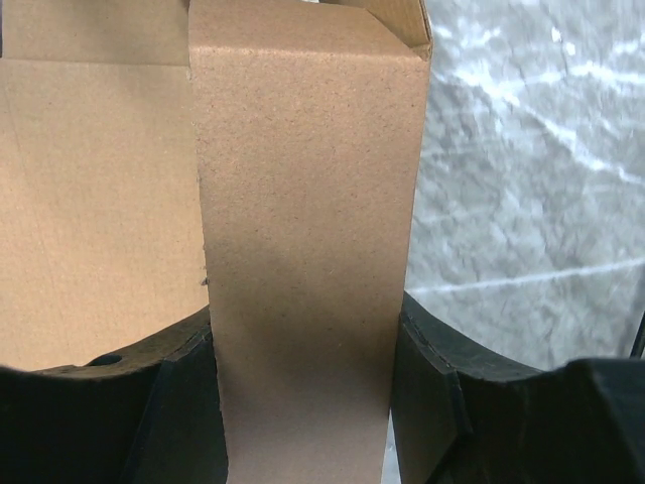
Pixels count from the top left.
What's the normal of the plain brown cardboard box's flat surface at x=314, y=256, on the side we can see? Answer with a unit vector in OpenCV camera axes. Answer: x=0.16, y=0.39, z=-0.91
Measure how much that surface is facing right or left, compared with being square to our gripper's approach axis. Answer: 12 degrees right
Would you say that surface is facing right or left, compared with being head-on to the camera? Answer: right
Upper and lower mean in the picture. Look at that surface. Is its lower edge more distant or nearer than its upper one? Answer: more distant
